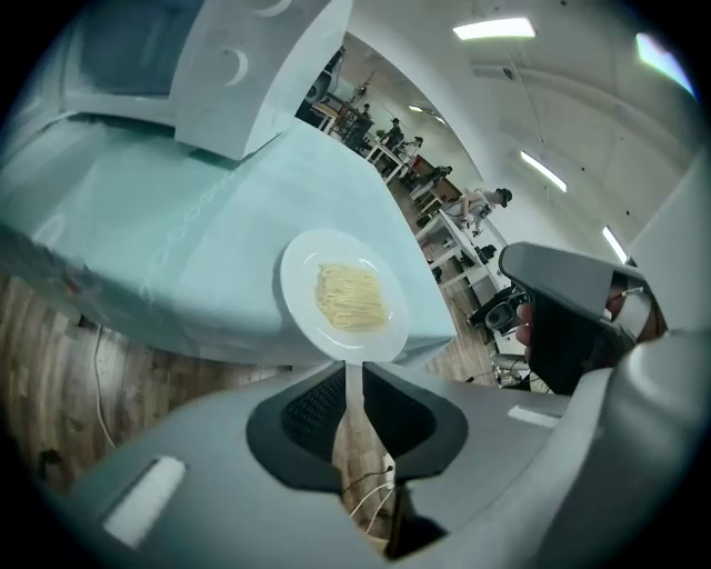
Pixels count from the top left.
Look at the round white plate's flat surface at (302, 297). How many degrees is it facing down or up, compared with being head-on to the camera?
24° up
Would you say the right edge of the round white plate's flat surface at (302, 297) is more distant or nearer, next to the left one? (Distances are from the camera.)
More distant
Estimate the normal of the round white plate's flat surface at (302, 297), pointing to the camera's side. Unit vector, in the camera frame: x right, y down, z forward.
x=0.57, y=-0.45, z=-0.69
